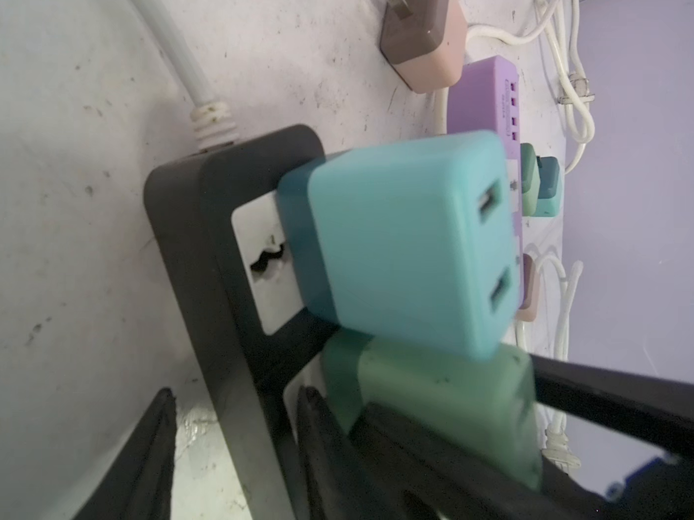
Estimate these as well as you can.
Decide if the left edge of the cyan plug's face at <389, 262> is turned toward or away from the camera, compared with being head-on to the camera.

Away.

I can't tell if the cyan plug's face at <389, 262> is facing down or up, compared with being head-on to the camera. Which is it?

Down.

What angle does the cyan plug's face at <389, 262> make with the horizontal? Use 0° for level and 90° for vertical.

89 deg.

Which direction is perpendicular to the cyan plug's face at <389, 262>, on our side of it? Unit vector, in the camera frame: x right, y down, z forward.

x=-0.52, y=0.44, z=-0.73

